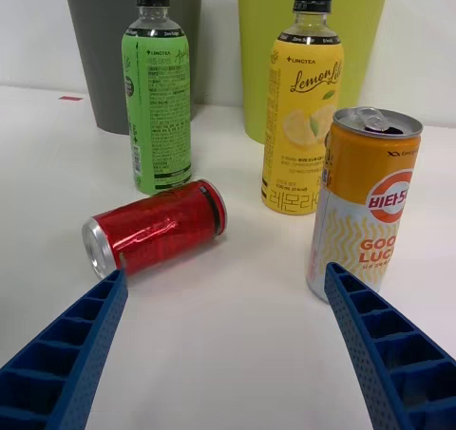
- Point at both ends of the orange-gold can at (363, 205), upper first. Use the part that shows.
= (375, 108) and (349, 305)
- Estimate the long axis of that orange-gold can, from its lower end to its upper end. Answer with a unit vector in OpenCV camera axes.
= (-0.04, -0.85, -0.53)
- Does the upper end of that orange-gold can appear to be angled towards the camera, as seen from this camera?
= Yes.
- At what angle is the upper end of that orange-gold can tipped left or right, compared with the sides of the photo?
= 8 degrees right.
